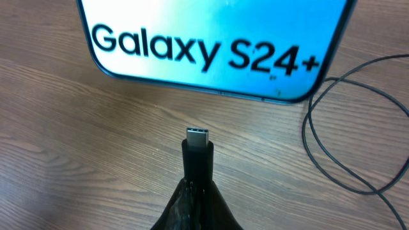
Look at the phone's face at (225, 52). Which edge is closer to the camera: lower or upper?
upper
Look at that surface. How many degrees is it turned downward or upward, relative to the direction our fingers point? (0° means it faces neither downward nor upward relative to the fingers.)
6° down
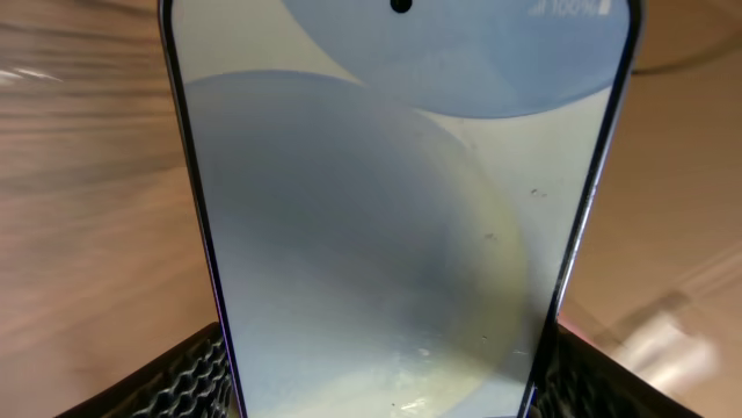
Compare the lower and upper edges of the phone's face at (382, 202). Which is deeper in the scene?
lower
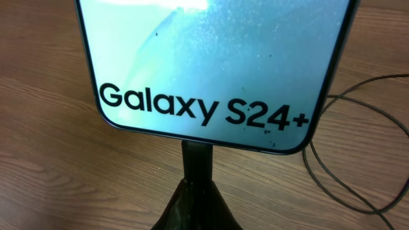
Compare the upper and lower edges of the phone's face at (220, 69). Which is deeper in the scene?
lower
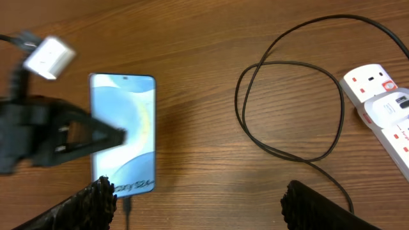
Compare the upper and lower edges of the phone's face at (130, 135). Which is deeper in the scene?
lower
